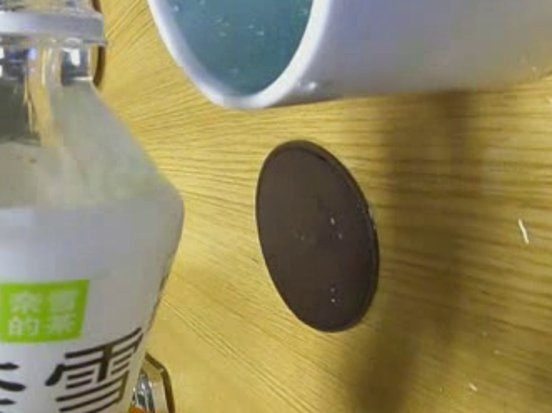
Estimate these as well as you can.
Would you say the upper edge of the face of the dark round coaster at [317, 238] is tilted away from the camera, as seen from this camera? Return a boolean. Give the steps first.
Normal (right, down, forward): x=-0.83, y=0.20, z=-0.52
Result: false

